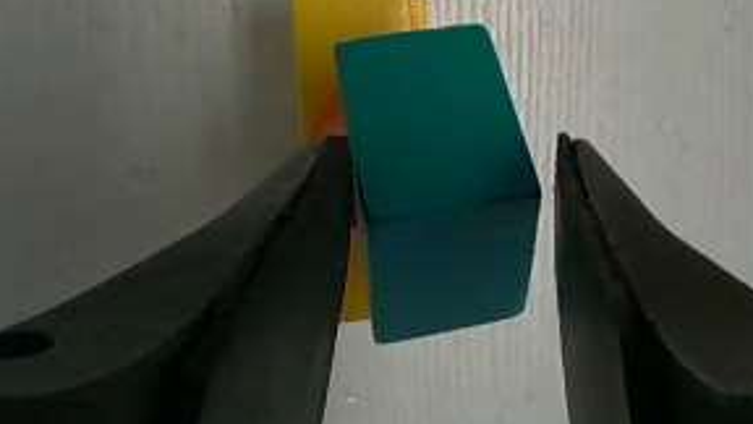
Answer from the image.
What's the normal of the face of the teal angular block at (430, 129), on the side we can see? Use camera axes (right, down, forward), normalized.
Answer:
(-0.04, -0.57, -0.82)
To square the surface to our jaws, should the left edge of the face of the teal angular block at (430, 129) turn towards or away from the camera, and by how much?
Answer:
Turn it away from the camera by 3 deg
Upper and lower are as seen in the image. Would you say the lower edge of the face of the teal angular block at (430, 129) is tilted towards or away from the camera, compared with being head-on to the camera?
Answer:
Towards the camera
